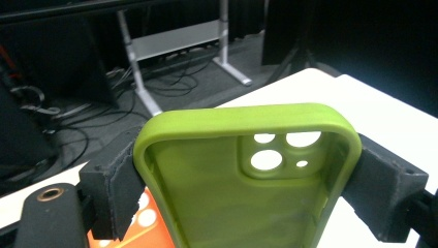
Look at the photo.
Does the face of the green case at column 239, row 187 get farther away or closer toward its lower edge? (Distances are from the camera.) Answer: farther away
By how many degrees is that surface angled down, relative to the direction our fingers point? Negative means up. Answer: 16
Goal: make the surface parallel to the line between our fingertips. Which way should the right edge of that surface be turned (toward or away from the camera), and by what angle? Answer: turn it 1 degree toward the camera
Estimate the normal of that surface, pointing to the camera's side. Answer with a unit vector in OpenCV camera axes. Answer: [0.01, 0.56, -0.83]
